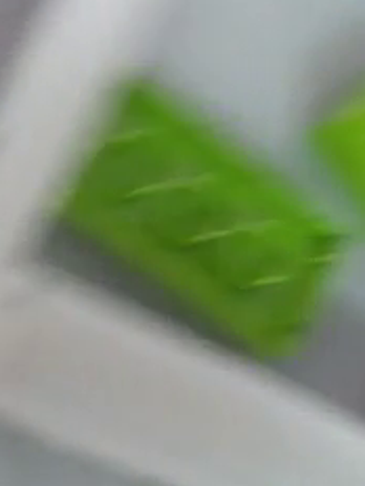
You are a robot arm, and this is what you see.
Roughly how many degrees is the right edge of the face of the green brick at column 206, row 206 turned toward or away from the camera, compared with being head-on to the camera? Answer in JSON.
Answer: {"direction": "away", "degrees": 22}
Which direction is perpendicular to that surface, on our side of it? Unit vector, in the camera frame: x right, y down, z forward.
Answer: (0.35, 0.05, -0.94)
